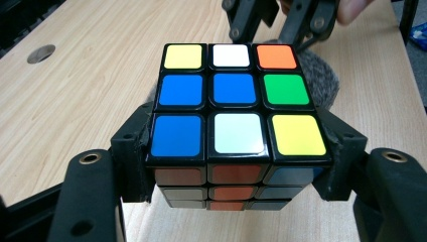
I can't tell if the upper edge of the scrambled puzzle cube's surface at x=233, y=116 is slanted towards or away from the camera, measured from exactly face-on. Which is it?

away from the camera

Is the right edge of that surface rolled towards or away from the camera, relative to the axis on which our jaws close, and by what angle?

towards the camera by 1 degree

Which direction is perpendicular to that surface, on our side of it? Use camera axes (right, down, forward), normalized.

(-0.01, -0.51, -0.86)

